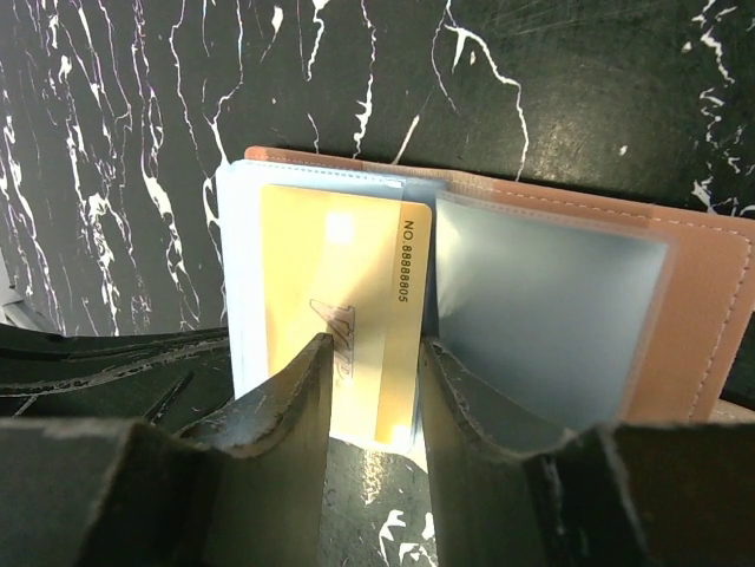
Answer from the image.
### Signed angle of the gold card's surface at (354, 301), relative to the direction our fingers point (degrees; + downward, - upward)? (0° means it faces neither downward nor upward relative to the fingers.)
-27

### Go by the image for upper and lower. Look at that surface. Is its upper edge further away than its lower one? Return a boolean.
false

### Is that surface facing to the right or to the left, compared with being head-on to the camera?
to the left

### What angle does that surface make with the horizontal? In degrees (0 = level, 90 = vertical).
12 degrees

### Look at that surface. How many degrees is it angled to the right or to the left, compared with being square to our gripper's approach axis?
to the left by 28 degrees

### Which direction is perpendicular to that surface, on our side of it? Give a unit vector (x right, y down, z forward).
[-0.43, 0.34, -0.83]

